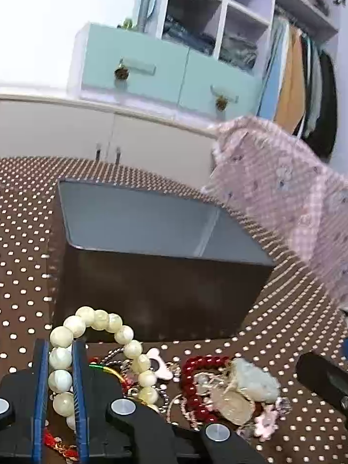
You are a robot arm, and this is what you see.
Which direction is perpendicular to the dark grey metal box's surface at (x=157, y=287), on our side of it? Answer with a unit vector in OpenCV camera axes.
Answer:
(0.36, 0.50, -0.79)
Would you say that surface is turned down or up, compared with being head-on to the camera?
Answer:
down
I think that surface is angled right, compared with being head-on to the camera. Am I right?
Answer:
yes
